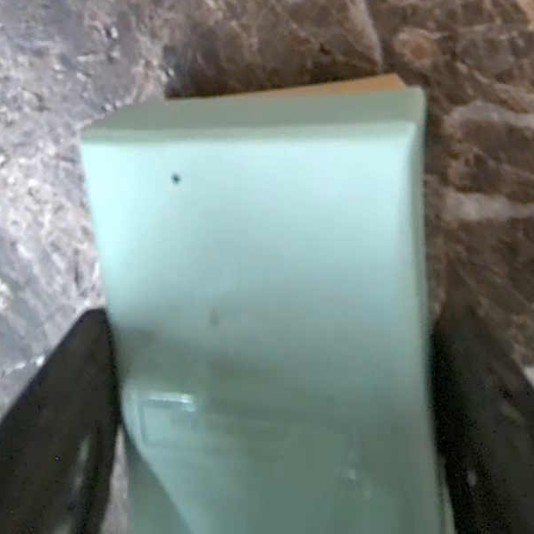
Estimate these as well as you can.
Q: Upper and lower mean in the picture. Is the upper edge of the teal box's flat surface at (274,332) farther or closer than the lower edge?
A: Closer.
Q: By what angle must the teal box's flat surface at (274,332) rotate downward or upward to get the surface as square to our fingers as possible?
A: Turn it 24 degrees down.
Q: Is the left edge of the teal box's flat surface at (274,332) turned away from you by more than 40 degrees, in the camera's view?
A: No.
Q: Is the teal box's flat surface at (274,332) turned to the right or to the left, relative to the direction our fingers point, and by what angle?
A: 15 degrees left.
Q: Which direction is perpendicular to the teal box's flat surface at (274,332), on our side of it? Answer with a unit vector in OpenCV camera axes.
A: (-0.25, 0.41, -0.88)
